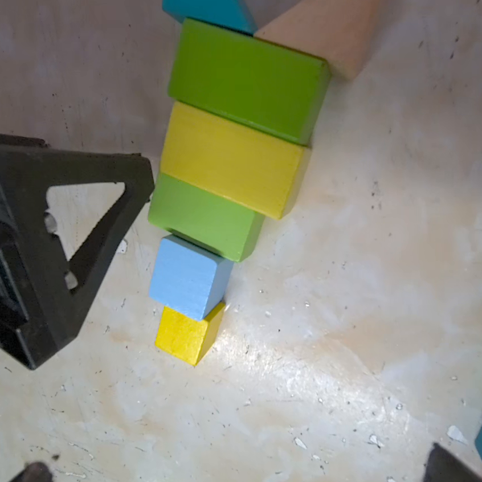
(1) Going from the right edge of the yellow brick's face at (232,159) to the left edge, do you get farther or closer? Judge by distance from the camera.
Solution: farther
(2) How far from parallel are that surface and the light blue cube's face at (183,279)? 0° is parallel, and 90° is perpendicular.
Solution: 0°
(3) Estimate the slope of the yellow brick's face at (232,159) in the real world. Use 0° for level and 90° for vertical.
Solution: 1°
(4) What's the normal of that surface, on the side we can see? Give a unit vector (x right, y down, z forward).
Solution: x=-0.29, y=0.15, z=-0.94
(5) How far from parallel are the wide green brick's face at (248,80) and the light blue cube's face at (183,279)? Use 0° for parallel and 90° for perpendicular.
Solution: 1°
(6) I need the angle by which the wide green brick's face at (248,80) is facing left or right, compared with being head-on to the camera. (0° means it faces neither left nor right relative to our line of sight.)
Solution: 16° left
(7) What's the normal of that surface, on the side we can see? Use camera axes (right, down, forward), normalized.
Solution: x=-0.29, y=0.15, z=-0.94
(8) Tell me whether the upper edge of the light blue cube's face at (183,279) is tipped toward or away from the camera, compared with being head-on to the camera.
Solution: toward
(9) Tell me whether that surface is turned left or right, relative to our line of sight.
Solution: left
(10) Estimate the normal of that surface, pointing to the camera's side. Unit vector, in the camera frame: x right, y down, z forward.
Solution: x=-0.30, y=0.15, z=-0.94
